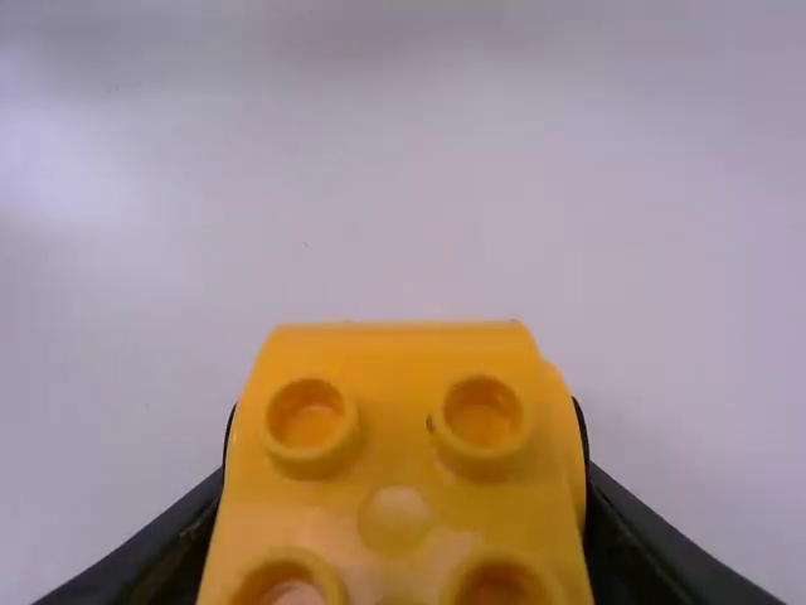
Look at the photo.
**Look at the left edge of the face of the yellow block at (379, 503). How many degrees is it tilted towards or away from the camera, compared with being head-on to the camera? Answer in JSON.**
{"direction": "away", "degrees": 7}

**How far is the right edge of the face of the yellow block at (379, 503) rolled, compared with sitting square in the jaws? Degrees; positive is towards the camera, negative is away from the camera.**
4

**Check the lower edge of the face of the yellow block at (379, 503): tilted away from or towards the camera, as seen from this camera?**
Towards.

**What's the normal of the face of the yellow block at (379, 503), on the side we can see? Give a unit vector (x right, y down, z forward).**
(-0.08, -0.61, -0.79)

